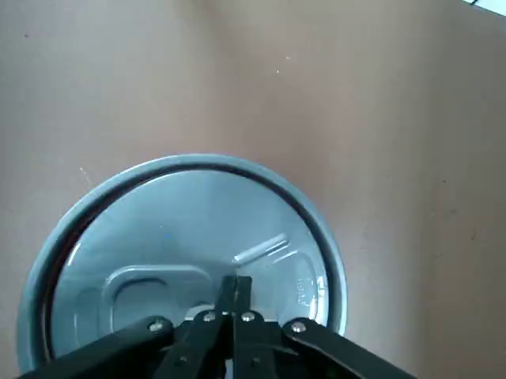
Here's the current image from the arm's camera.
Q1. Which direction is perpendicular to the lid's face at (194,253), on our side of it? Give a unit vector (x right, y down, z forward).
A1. (0.23, -0.09, -0.97)

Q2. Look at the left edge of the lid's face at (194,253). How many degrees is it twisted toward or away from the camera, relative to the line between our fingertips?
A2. toward by 15°

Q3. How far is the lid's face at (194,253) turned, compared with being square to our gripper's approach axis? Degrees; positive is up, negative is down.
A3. 12

